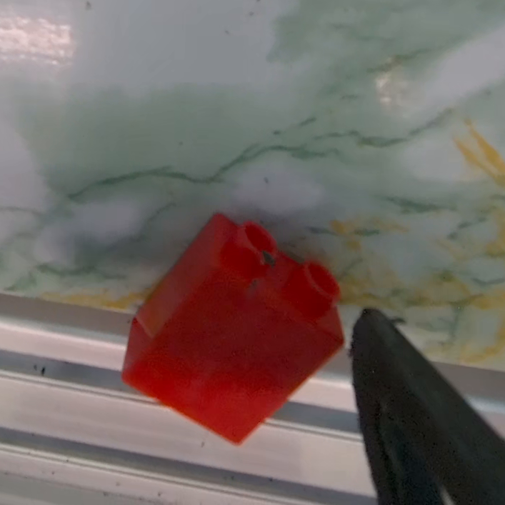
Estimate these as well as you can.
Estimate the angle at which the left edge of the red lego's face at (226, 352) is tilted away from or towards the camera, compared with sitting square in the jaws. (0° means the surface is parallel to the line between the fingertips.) 7 degrees away
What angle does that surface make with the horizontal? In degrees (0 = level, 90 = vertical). 2 degrees
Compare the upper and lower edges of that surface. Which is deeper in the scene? lower
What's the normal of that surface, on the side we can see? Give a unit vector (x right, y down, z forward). (0.04, 0.63, -0.77)
